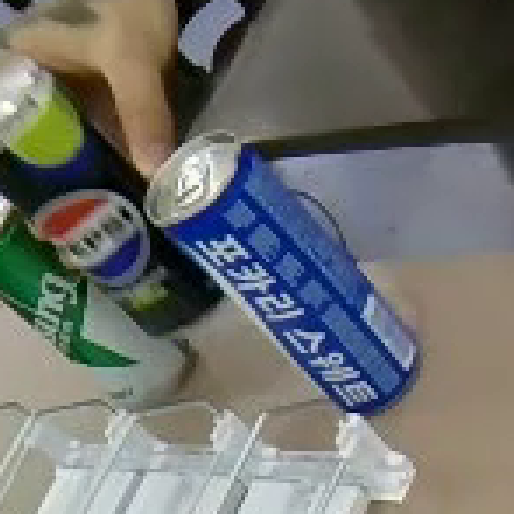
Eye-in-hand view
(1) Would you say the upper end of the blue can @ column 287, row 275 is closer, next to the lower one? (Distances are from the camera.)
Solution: yes
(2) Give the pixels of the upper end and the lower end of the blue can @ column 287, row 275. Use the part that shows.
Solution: column 170, row 158 and column 399, row 397
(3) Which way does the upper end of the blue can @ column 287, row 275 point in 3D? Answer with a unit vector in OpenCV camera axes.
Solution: [-0.63, -0.64, -0.44]
